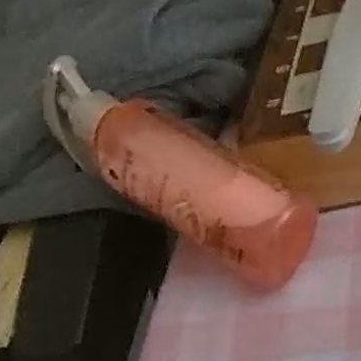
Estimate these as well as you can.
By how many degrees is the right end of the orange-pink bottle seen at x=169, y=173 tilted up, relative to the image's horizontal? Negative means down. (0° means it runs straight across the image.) -32
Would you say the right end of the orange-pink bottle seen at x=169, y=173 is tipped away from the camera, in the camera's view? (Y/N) N
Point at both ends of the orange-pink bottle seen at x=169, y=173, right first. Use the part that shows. x=305, y=254 and x=39, y=86
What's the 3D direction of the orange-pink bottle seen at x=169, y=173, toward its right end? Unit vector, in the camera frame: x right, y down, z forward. (0.72, 0.41, -0.56)
